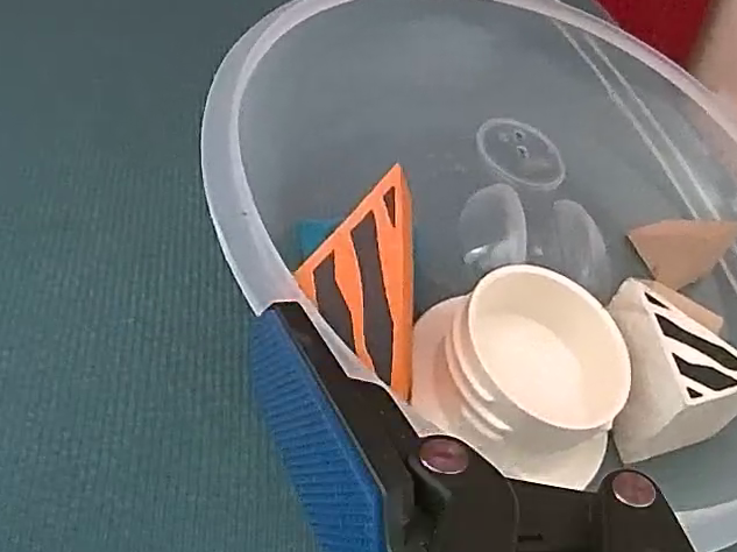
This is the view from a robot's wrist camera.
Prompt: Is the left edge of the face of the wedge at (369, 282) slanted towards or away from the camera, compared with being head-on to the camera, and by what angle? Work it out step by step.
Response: Normal (right, down, forward): [-0.08, -0.23, -0.97]
Result: away from the camera by 4°

